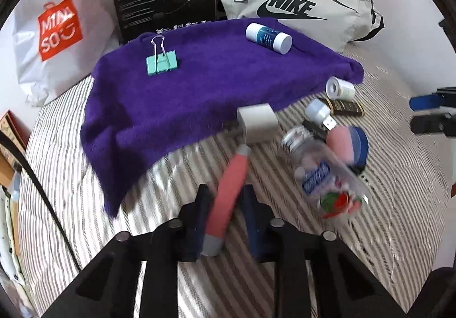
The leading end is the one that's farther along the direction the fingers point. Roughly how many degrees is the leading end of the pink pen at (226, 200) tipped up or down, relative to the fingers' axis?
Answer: 43 deg up
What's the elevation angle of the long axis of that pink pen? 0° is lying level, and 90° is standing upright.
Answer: 2 deg
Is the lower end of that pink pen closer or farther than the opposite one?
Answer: Closer
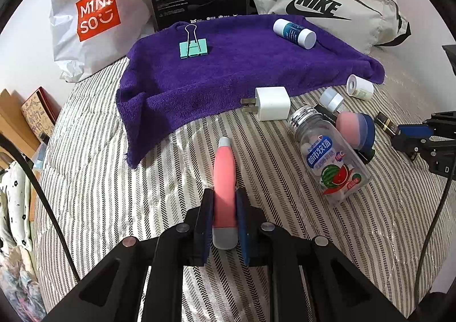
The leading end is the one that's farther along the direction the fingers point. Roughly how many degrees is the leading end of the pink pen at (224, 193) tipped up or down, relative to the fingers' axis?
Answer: 40 deg up
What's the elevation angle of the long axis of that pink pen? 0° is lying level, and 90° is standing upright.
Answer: 2 deg
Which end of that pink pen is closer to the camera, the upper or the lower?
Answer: Lower
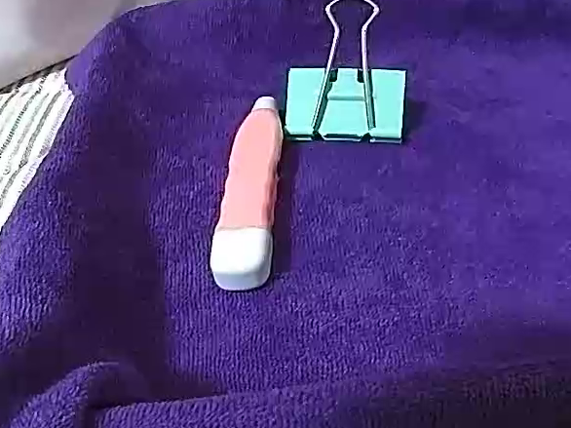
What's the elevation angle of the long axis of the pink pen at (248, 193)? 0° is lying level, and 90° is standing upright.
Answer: 0 deg
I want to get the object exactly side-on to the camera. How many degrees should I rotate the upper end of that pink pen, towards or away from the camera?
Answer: Turn it 51 deg towards the camera
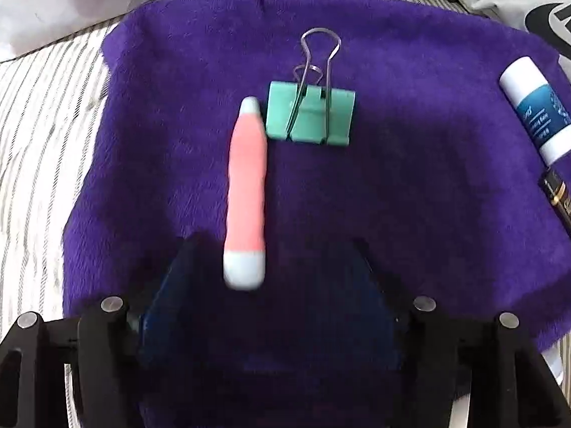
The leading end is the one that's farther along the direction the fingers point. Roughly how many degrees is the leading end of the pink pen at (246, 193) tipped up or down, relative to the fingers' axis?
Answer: 48 deg up
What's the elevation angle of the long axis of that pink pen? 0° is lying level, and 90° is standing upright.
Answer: 1 deg
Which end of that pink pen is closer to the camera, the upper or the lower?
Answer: Lower
